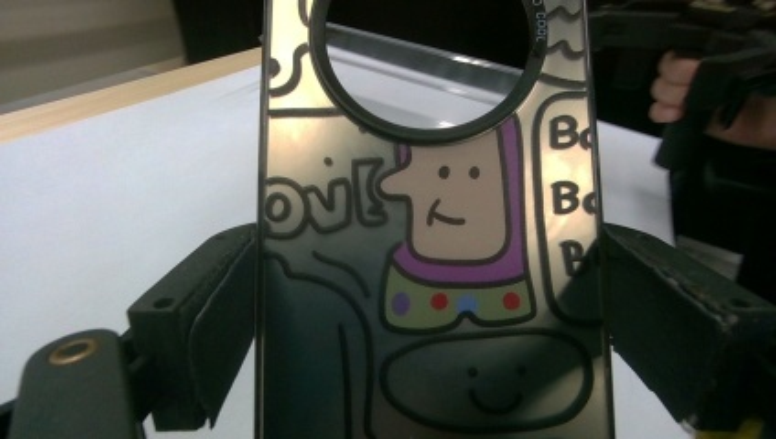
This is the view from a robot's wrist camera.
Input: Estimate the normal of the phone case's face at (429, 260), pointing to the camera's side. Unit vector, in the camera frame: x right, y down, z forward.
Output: (0.01, -0.08, -1.00)
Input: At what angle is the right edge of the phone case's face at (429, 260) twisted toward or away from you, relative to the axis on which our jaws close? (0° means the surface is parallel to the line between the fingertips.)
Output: away from me by 1°
